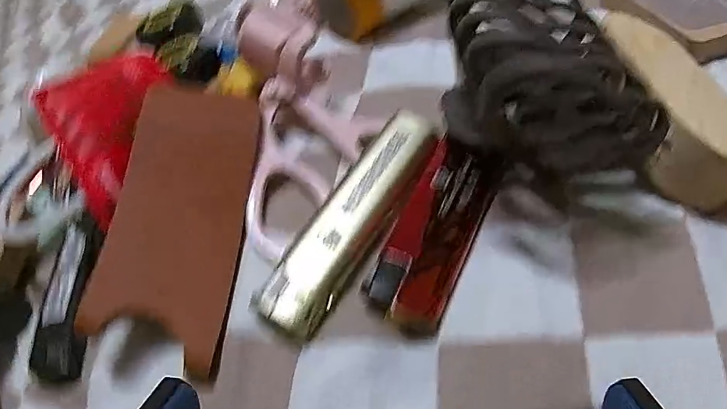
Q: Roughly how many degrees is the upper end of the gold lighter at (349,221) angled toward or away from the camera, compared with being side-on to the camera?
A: 23 degrees away from the camera.
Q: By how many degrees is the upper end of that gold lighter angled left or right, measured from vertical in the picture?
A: 34 degrees right.
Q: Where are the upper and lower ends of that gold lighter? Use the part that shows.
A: (422,116) and (278,328)
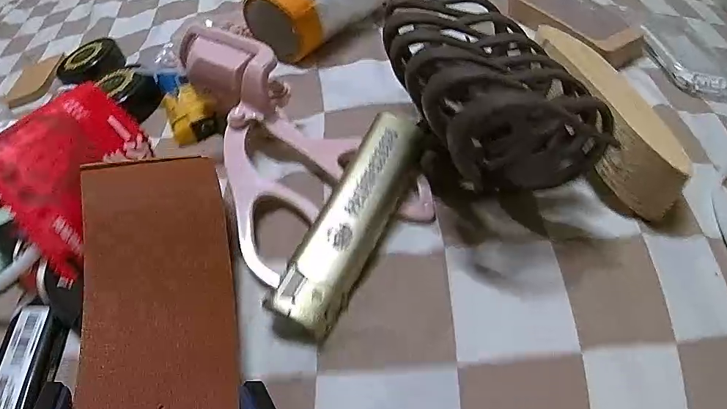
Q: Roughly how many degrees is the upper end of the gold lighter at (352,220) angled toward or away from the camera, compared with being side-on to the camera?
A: 32 degrees away from the camera.
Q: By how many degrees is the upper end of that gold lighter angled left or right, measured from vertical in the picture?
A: 28 degrees right.
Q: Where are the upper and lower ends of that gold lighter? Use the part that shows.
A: (407,110) and (291,328)
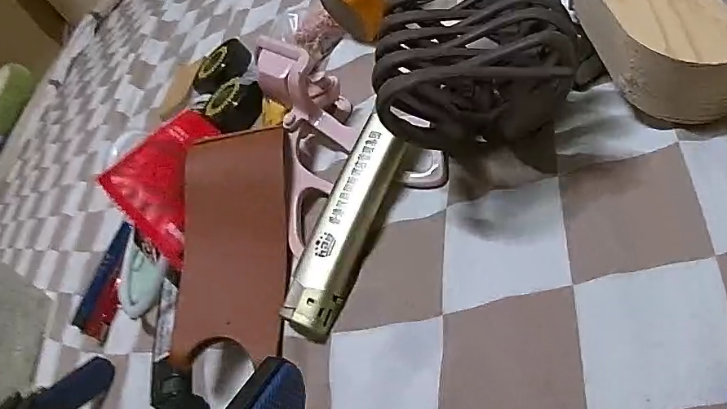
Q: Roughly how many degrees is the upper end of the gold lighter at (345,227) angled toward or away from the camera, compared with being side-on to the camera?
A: 11 degrees away from the camera.
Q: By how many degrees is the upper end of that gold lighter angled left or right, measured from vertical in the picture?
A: 24 degrees right.
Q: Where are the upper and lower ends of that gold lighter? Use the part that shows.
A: (394,121) and (300,335)
